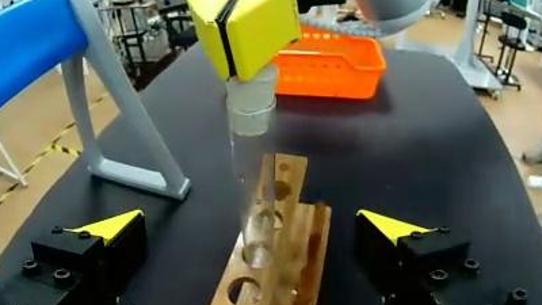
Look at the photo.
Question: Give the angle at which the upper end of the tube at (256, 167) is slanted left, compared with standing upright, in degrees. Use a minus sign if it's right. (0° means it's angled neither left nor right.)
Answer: -2

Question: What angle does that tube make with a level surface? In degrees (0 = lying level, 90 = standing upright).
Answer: 87 degrees

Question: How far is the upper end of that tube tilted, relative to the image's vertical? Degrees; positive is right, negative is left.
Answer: -4

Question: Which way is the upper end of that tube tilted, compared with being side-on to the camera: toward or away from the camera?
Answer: Toward the camera

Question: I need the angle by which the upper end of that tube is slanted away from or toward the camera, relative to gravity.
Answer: 2 degrees away from the camera

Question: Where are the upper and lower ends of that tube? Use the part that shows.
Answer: (249, 66) and (262, 267)

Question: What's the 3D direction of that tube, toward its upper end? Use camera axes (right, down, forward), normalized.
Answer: [-0.02, -0.76, -0.64]

